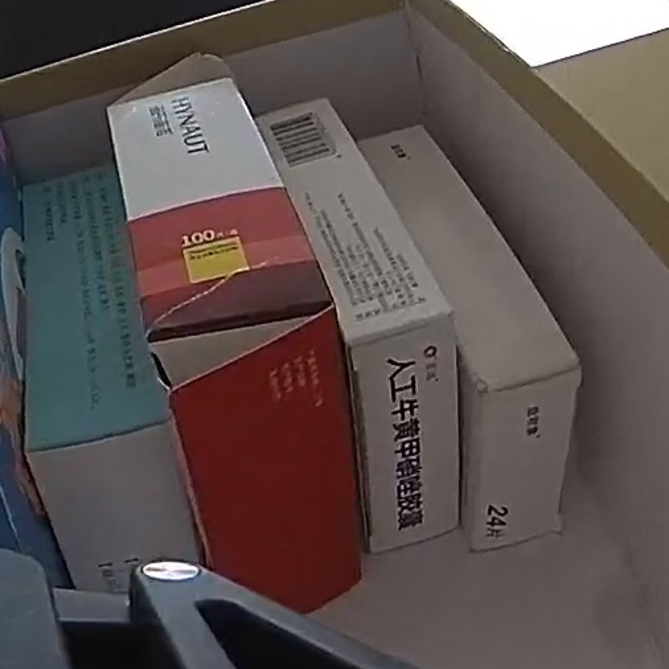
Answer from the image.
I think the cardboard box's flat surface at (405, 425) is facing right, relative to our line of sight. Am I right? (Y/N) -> Y
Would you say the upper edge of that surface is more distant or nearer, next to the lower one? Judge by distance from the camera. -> Nearer.
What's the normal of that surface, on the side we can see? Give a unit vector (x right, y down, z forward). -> x=0.31, y=0.55, z=-0.77
